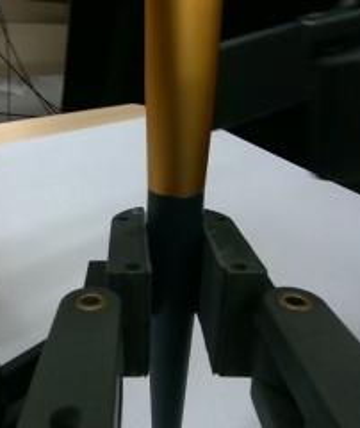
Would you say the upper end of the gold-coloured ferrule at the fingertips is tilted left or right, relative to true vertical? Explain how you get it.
Ends: upper [183, 0]; lower [175, 195]
Axis, lower to upper (right, down, forward): x=0.04, y=-0.90, z=-0.43
Up: x=0.23, y=-0.82, z=-0.52
Result: Left
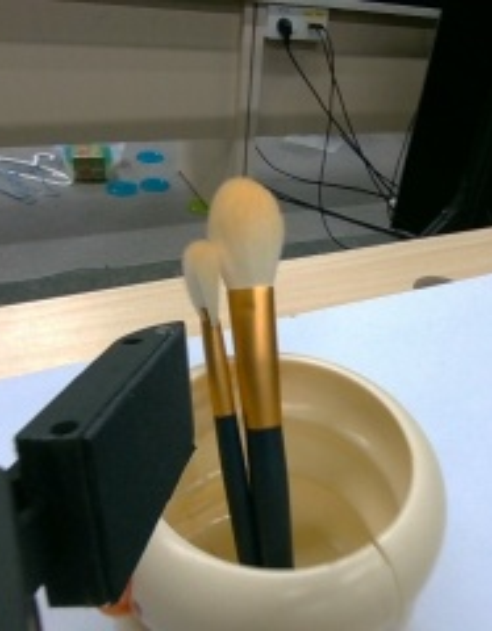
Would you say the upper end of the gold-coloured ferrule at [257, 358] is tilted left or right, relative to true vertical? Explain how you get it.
Ends: upper [251, 288]; lower [263, 428]
Axis, lower to upper (right, down, forward): x=-0.08, y=-0.99, z=0.06
Up: x=0.05, y=-0.81, z=-0.58
Result: Left
